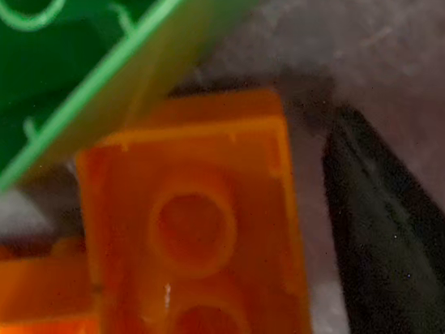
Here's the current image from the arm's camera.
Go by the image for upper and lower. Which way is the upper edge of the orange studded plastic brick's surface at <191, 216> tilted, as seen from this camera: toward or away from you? toward me
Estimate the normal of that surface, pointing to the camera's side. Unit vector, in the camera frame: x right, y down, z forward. x=0.03, y=0.57, z=-0.82
